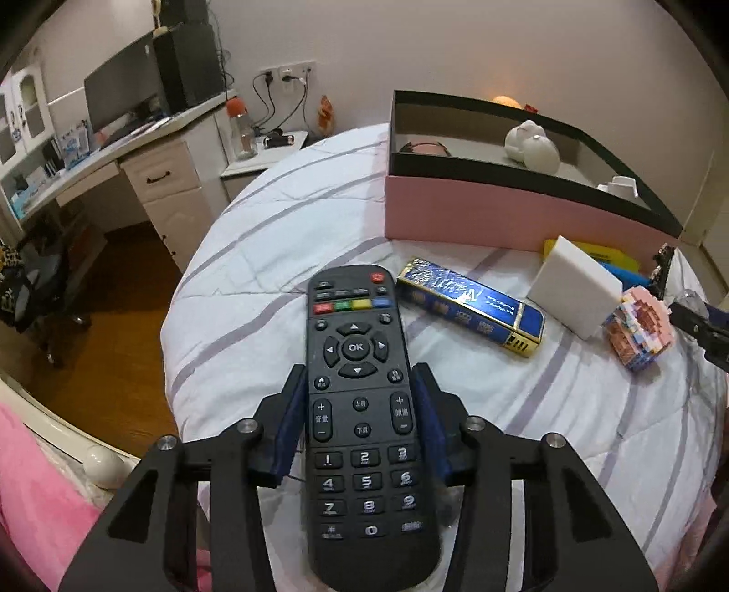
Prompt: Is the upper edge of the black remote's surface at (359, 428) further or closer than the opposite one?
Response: Further

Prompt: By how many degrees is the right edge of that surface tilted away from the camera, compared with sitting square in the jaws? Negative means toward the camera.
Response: -4

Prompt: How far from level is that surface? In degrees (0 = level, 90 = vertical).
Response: 1 degree

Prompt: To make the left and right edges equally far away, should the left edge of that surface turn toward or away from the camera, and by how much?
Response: Turn it 3 degrees toward the camera

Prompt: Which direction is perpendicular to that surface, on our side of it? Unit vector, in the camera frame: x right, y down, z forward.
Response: x=-0.04, y=-0.63, z=-0.77

